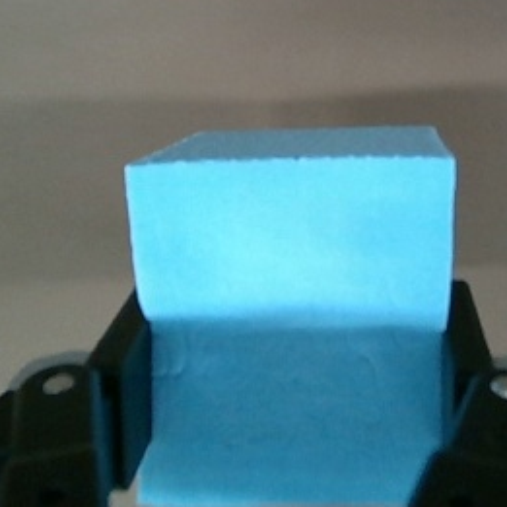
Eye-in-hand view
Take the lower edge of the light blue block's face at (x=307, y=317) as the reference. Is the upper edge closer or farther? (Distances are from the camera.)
closer
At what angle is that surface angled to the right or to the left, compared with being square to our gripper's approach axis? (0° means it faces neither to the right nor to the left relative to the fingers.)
left by 1 deg
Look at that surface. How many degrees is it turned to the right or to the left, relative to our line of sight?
left by 5 deg
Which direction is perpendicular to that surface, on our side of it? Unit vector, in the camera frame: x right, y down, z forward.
[-0.14, 0.36, -0.92]
